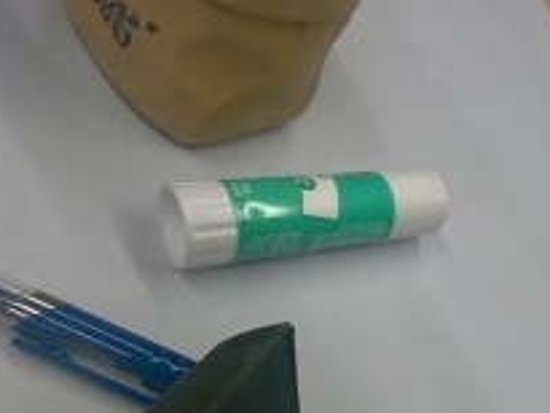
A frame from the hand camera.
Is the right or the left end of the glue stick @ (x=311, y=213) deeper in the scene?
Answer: the right end
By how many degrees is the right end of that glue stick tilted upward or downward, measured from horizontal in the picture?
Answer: 6° upward
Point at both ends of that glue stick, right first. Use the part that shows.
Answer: (x=447, y=199) and (x=162, y=229)
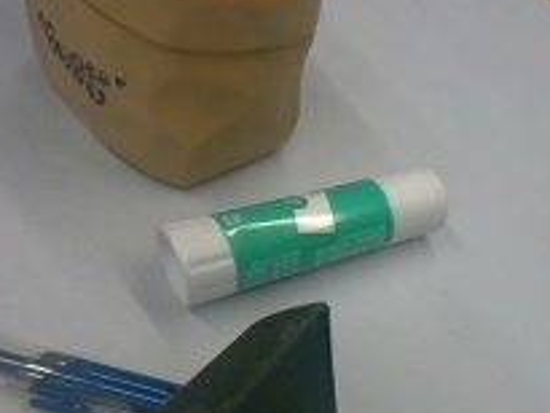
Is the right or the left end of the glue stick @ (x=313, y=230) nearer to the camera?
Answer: the left end
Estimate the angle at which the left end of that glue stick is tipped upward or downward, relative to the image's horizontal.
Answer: 16° downward
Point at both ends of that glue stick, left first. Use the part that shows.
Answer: (x=164, y=272) and (x=445, y=193)
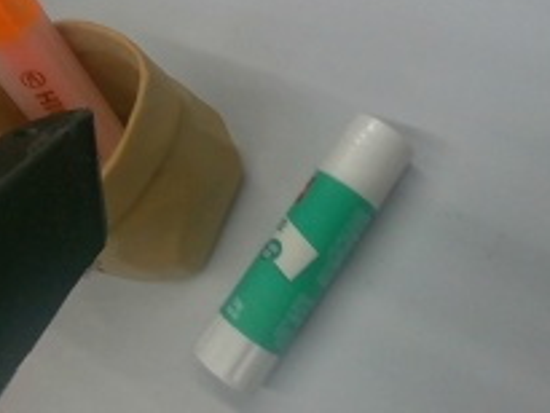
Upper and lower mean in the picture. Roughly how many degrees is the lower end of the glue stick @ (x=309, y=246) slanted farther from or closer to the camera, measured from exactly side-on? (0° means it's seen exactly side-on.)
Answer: 2° closer to the camera
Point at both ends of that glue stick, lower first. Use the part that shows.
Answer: (x=220, y=379) and (x=389, y=126)
